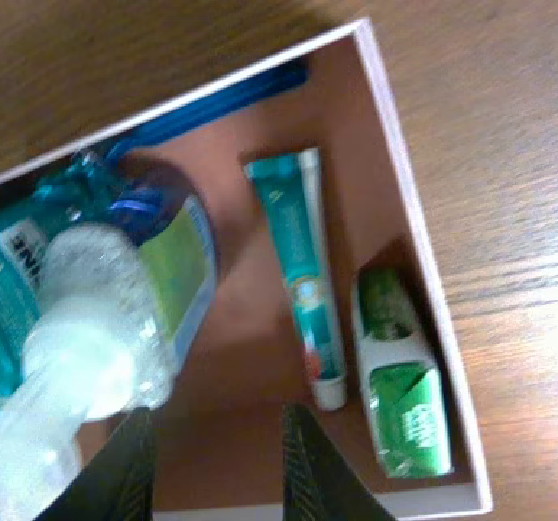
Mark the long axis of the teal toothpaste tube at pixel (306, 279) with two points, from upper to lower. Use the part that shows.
(279, 155) and (334, 409)
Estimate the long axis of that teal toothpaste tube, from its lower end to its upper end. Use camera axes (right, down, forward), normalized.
[-0.22, -0.93, -0.29]
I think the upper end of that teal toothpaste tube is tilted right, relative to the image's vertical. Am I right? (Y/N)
N
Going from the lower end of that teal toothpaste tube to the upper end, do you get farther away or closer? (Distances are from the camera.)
closer
